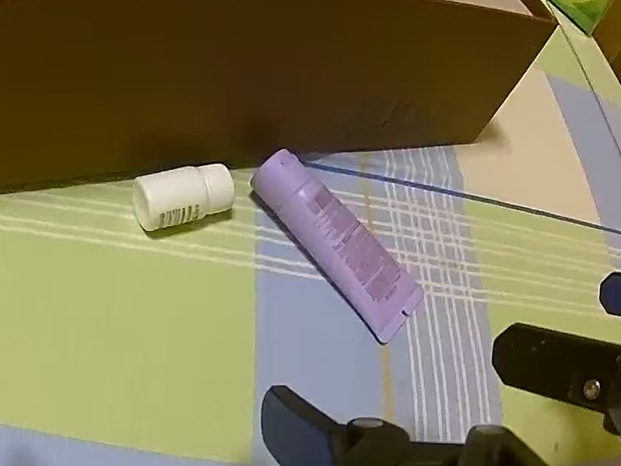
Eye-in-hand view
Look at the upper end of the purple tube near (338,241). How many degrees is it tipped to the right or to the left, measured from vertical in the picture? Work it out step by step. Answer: Ends: upper (267,159); lower (406,326)
Result: left by 40 degrees
